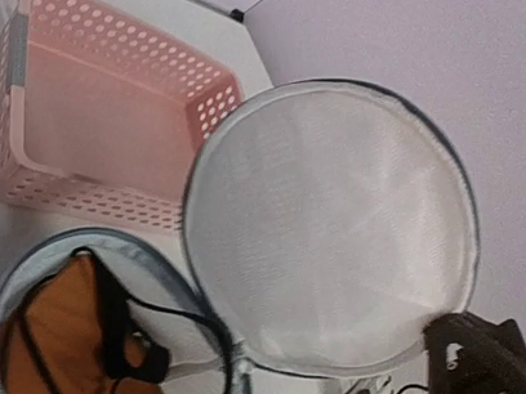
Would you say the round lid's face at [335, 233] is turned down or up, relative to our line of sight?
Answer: Down
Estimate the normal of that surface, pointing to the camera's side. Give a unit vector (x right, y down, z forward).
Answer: x=-0.26, y=0.27, z=-0.93
